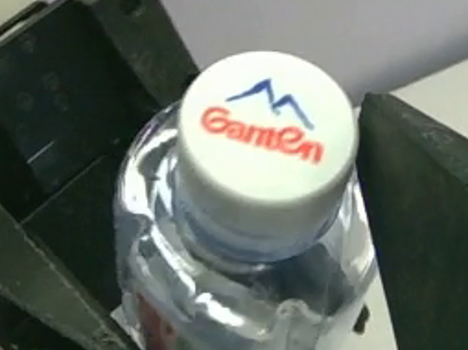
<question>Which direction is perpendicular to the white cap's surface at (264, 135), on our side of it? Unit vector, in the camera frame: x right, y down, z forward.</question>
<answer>(0.07, -0.35, -0.94)</answer>
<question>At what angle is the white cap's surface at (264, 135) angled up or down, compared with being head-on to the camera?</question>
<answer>23 deg up</answer>
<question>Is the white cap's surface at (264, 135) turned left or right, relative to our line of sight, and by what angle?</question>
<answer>6 deg right</answer>
